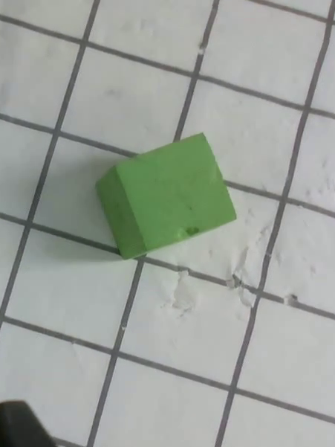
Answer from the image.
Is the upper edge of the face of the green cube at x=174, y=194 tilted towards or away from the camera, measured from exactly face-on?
away from the camera

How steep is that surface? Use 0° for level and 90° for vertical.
1°

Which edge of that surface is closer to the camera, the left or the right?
the left edge

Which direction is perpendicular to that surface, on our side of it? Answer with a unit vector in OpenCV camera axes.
(0.30, -0.17, -0.94)

